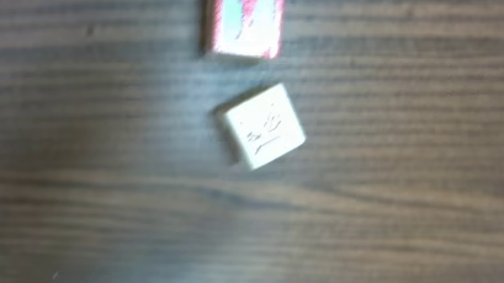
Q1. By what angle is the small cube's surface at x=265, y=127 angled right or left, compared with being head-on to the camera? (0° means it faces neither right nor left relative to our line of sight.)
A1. 14° right

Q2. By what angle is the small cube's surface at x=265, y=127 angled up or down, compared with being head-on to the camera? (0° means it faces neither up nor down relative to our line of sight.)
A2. 4° down

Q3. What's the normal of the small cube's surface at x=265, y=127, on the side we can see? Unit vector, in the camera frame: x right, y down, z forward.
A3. [0.21, 0.10, -0.97]

